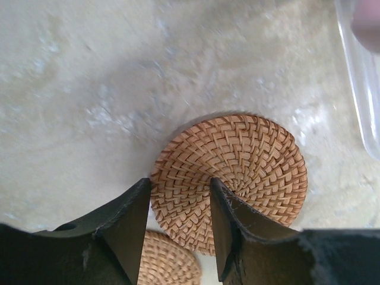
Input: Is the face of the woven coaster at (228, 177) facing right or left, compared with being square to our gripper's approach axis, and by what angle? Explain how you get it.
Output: Normal (right, down, forward): (0.07, 0.25, -0.97)
Fingers: (0.00, -0.73, 0.68)
Result: right by 4 degrees
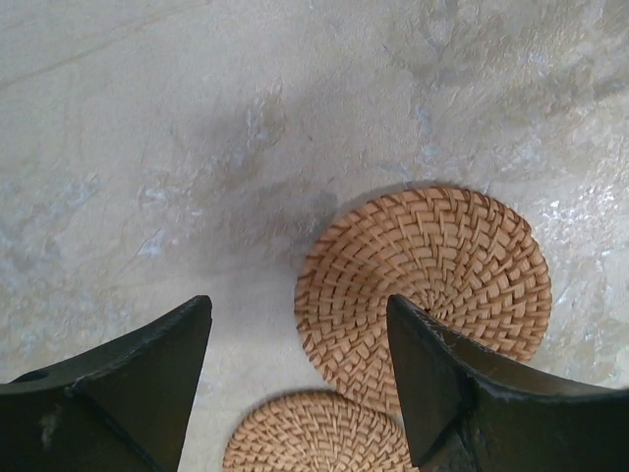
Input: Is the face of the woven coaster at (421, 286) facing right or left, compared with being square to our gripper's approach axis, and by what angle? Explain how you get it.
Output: Normal (right, down, forward): (-0.05, 0.30, -0.95)
Fingers: (0.00, -0.73, 0.68)
Result: left by 3 degrees
